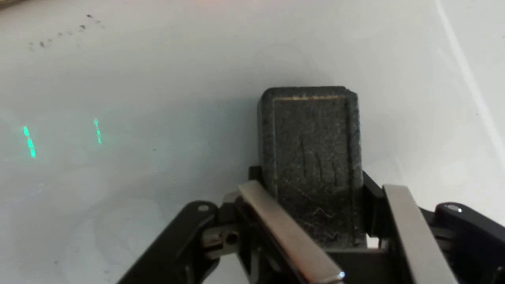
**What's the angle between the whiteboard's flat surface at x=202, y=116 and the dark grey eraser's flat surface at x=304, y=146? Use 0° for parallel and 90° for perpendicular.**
3°

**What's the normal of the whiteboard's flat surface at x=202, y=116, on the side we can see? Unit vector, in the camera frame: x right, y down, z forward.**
[0.02, -0.06, -1.00]

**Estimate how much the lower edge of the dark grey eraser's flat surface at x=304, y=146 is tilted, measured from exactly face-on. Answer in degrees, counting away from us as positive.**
-5

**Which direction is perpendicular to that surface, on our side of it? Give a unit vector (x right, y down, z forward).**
[0.05, -0.10, -0.99]

